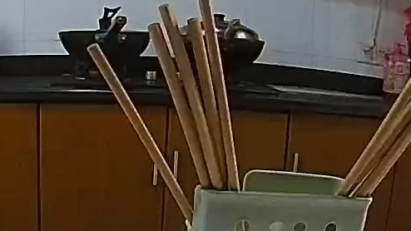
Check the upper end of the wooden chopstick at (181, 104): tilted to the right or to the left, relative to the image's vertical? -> To the left
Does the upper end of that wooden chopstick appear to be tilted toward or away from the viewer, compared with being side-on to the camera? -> Toward the viewer
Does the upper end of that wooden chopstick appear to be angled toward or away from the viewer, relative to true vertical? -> Toward the viewer
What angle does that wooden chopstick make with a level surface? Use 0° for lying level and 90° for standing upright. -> 62°
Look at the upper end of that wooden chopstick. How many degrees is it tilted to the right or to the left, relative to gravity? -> To the left by 21°
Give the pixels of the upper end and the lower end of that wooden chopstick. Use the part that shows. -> (153, 23) and (206, 185)
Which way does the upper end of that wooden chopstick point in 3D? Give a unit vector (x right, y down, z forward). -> (-0.25, -0.86, -0.44)
